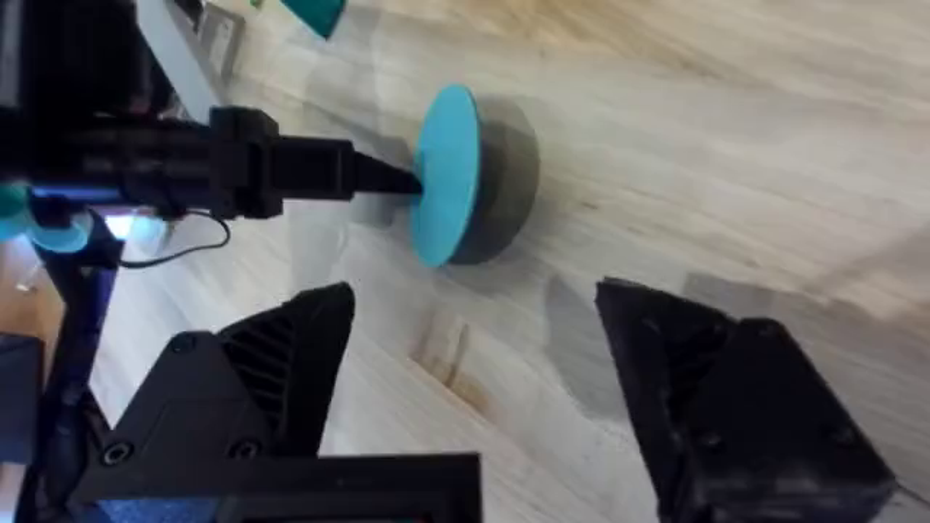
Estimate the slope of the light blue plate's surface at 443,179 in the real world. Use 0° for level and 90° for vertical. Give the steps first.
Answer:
Normal (right, down, forward): [-0.90, -0.09, -0.43]
Up: [-0.63, -0.08, -0.77]
Result: 25 degrees
